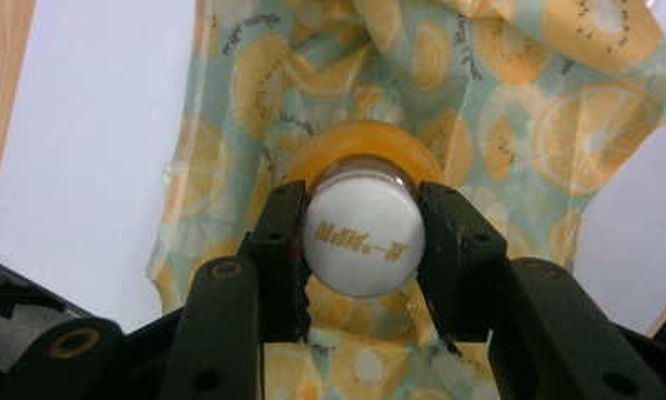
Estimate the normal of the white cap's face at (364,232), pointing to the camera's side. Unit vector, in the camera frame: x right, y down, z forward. [-0.04, 0.23, -0.97]
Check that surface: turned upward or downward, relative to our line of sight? Down
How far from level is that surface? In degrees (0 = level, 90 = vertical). 7°
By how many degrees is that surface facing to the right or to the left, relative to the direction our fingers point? Left by 3°
